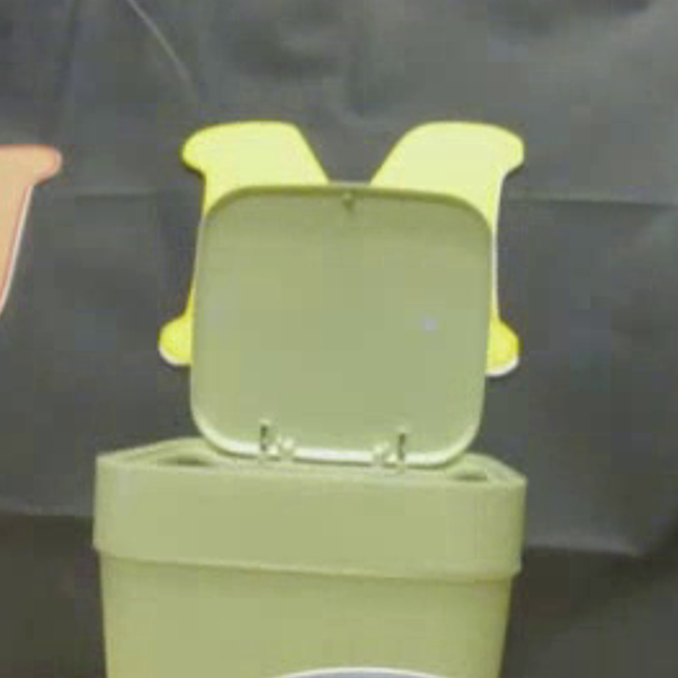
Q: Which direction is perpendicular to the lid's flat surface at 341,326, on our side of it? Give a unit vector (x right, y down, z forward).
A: x=-0.06, y=-0.04, z=-1.00
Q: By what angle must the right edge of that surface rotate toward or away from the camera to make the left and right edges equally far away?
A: turn it 4° away from the camera
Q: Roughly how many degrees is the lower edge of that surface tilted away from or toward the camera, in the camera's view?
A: 3° toward
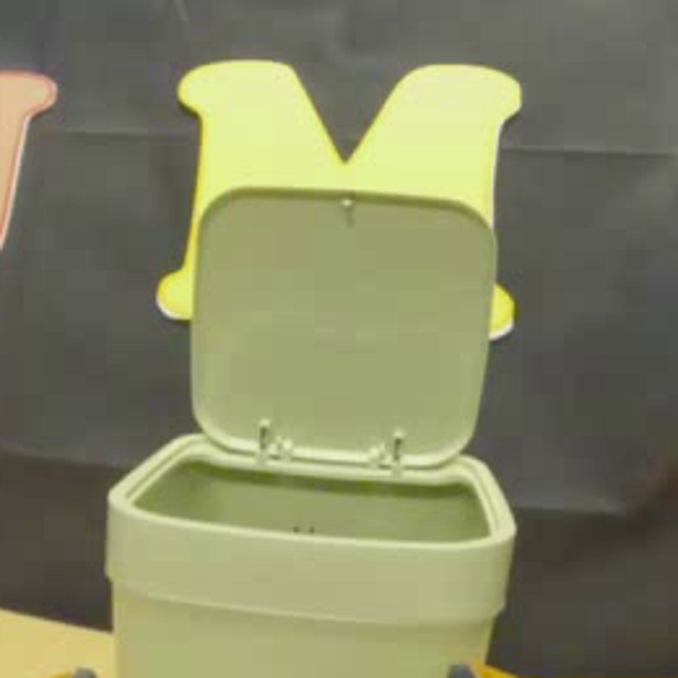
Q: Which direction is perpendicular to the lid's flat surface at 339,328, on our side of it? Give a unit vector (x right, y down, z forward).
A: x=-0.06, y=0.16, z=-0.99
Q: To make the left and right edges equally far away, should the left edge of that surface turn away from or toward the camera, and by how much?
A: turn it 3° toward the camera
